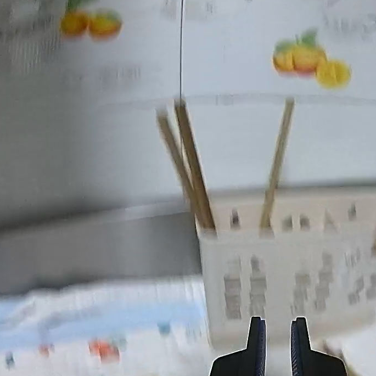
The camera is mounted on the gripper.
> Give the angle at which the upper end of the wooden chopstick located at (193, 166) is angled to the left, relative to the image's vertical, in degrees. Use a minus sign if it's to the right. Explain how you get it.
Ends: upper (178, 100); lower (211, 232)
Result: 14
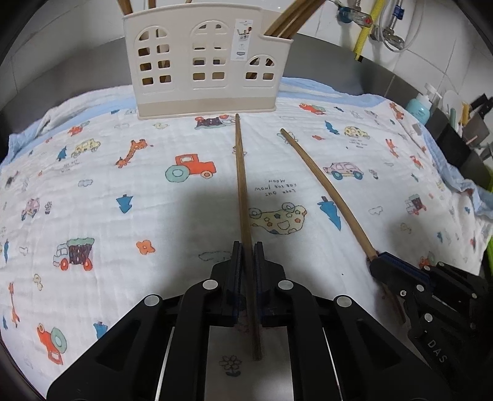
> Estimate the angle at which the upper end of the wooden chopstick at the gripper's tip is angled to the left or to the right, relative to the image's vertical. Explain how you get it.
Ends: upper (236, 114); lower (257, 360)
Result: to the left by 5°
